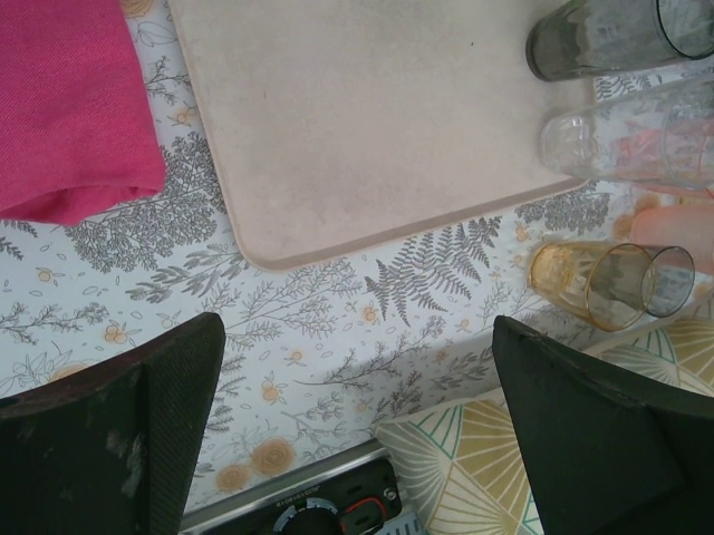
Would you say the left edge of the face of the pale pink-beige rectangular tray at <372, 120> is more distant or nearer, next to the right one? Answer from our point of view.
nearer
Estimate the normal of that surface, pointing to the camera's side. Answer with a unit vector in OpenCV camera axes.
x=0.32, y=0.19, z=-0.93
